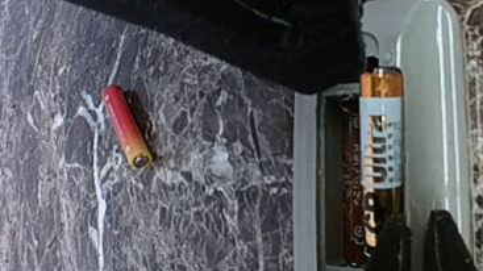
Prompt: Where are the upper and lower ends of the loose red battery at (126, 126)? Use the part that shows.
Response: (109, 85) and (144, 167)

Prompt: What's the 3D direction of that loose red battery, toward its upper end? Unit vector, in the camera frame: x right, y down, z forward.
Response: (-0.48, -0.71, 0.53)

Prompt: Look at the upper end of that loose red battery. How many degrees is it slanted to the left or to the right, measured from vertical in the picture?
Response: left by 23 degrees

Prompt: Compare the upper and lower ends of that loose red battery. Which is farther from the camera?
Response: upper

